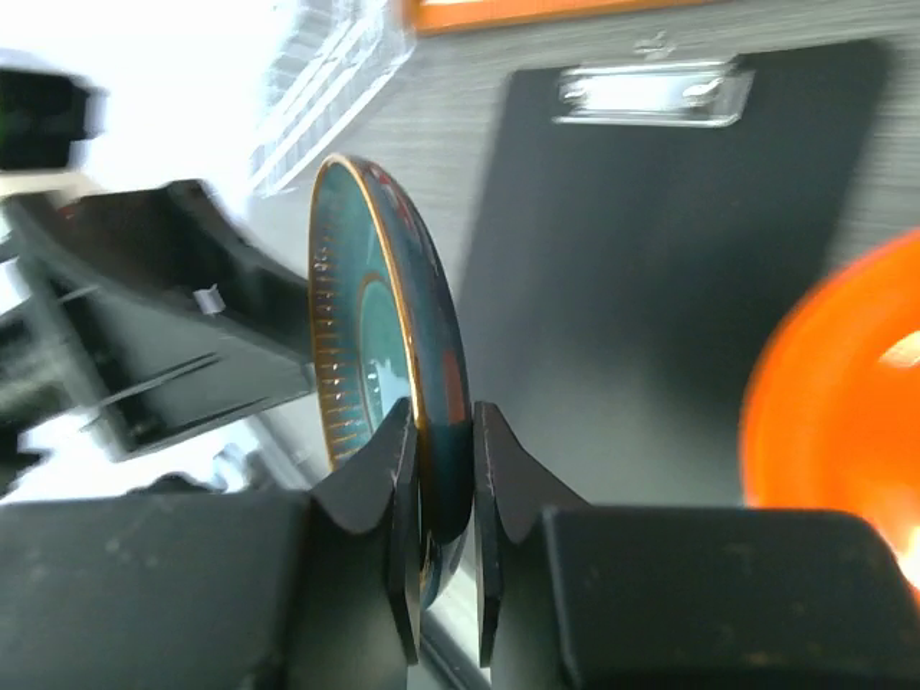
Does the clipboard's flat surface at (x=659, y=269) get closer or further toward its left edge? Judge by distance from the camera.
Further.

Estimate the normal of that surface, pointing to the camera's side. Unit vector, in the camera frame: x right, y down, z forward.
(-0.78, -0.03, -0.62)

